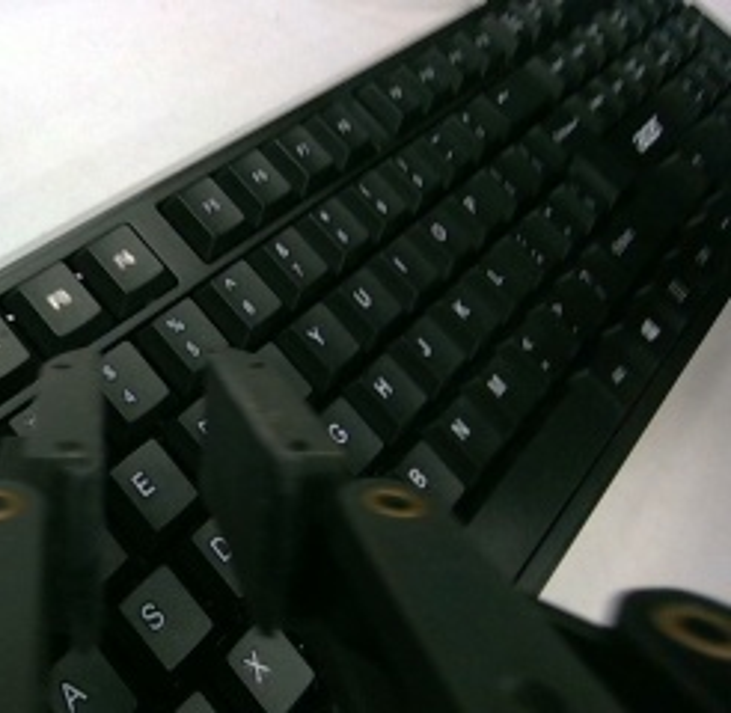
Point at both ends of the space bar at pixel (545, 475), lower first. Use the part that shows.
(484, 562) and (609, 383)
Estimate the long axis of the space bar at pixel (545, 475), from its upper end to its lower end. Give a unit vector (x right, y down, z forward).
x=-0.51, y=0.52, z=-0.69
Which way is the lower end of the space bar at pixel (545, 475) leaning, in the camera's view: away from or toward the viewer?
Toward.
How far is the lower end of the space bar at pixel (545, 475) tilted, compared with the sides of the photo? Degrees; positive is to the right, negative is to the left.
-35
